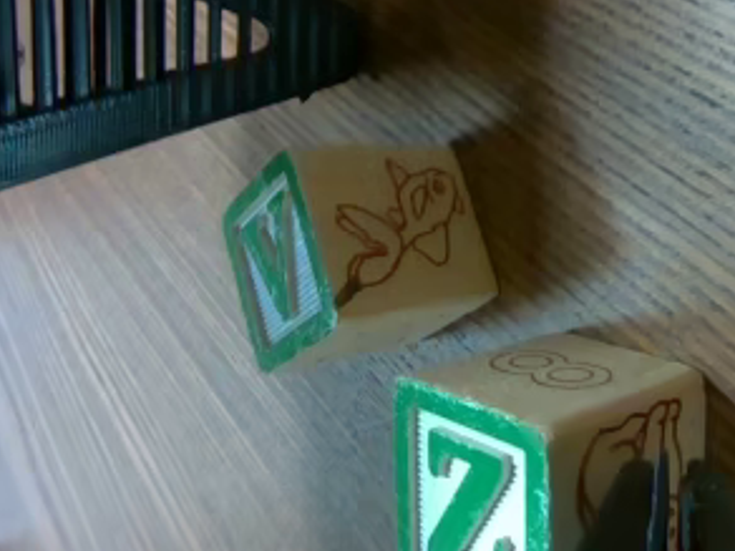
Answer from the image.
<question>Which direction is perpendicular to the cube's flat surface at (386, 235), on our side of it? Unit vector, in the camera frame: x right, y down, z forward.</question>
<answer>(0.42, -0.29, -0.86)</answer>
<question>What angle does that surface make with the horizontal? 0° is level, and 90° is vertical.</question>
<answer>88°</answer>
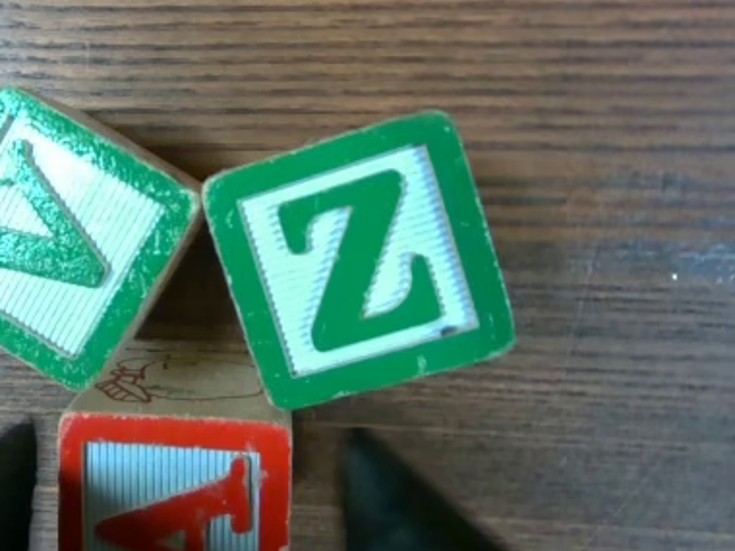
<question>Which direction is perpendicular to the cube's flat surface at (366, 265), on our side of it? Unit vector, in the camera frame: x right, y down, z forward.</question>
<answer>(0.12, 0.16, -0.98)</answer>
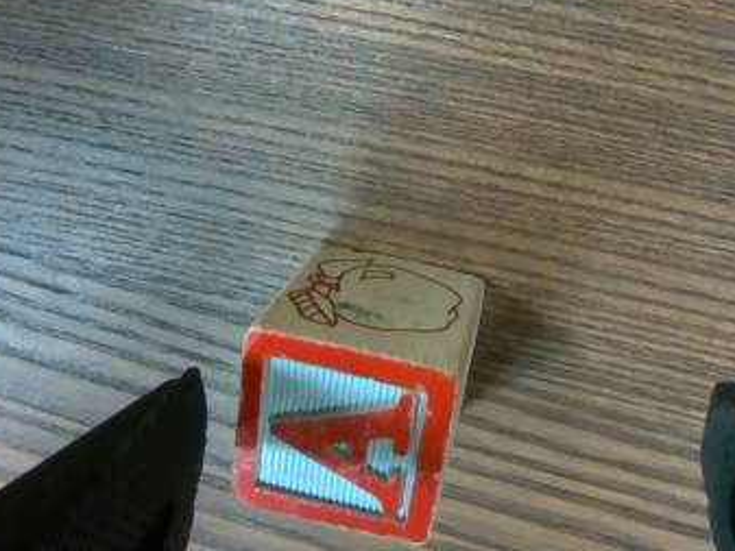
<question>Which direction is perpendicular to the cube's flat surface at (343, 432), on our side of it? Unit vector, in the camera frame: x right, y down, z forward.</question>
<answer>(-0.25, 0.40, -0.88)</answer>
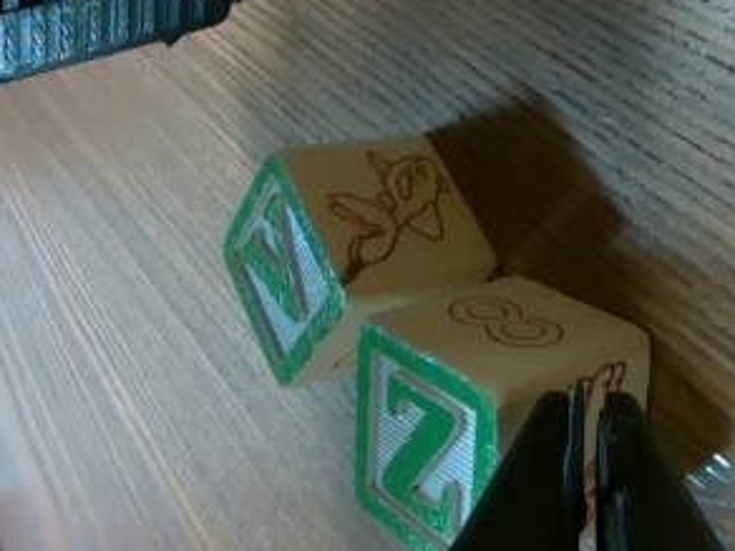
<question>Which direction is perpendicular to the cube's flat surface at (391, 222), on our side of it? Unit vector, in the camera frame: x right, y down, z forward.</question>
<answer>(0.34, -0.49, -0.80)</answer>
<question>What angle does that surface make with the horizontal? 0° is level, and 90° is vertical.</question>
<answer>87°</answer>
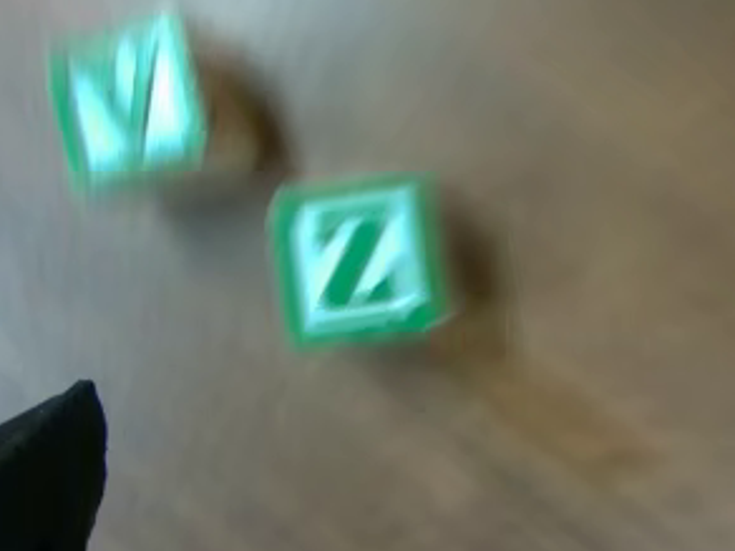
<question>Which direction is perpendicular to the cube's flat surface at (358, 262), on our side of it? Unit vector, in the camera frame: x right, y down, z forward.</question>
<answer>(-0.20, 0.08, -0.98)</answer>
